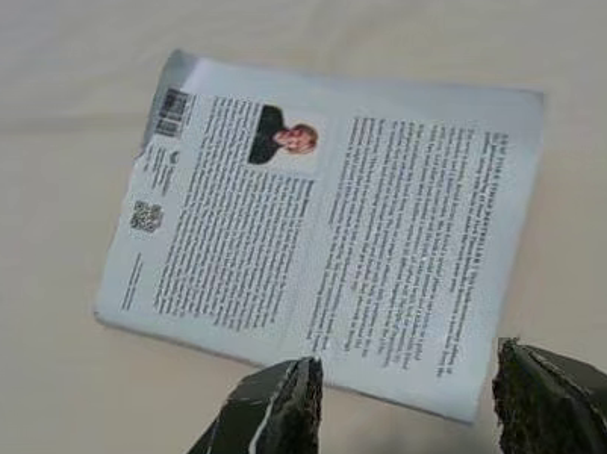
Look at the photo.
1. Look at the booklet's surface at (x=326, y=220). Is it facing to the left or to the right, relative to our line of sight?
Left
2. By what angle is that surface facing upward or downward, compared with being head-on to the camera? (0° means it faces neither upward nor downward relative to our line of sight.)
6 deg up
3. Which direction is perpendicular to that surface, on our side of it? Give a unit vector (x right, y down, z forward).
(-0.45, -0.08, -0.89)
